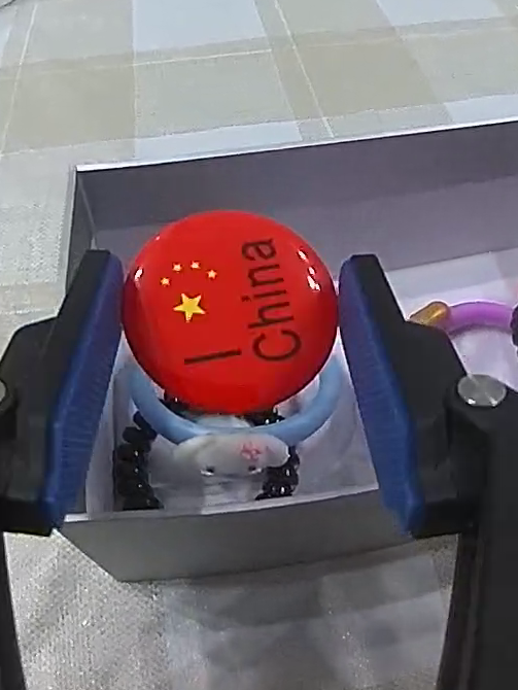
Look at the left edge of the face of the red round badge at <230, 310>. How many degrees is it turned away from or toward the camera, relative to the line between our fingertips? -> 3° away from the camera
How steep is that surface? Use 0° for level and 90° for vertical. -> 15°
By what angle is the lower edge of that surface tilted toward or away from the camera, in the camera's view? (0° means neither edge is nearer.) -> 20° toward the camera
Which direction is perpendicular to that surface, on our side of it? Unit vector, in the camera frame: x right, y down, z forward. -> (0.02, -0.29, -0.96)
